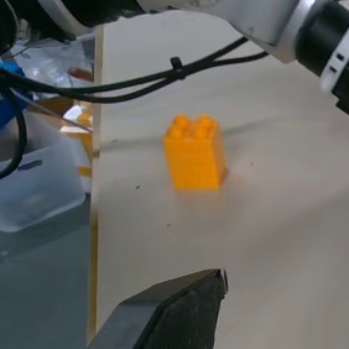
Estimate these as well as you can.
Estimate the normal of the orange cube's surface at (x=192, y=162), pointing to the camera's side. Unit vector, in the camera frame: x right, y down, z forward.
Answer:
[-0.23, 0.55, -0.80]
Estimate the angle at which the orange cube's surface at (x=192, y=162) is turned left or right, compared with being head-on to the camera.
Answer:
Left by 14 degrees.
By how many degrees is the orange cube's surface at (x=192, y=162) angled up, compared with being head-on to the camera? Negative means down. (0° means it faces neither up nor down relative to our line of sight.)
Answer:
-33
